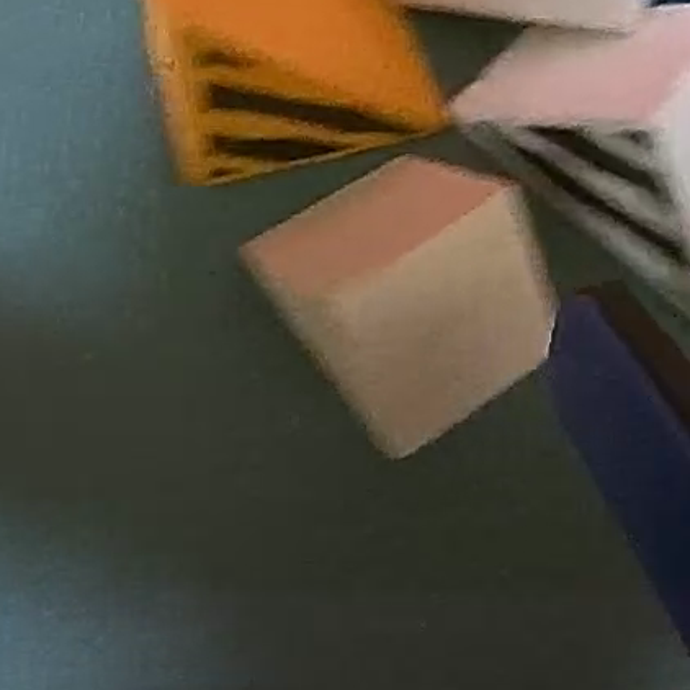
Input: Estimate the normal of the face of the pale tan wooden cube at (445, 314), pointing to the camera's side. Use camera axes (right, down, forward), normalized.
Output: (0.43, 0.38, -0.82)
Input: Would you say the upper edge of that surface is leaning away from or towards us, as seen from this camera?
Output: towards us
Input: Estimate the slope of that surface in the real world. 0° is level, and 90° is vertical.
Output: 47°
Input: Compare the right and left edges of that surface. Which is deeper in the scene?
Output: the right edge
